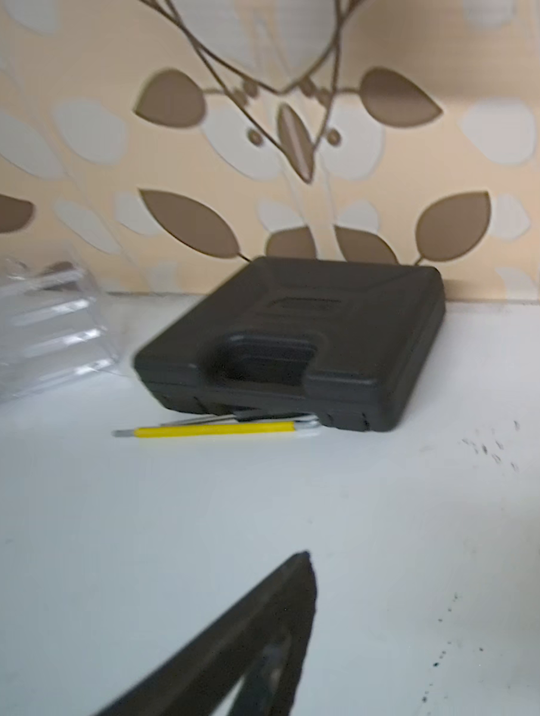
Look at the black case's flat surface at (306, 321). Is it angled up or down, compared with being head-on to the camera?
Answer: up
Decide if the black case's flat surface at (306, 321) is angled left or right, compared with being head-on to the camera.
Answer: left
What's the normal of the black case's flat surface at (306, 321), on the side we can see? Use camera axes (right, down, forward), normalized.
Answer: [-0.35, -0.75, -0.56]
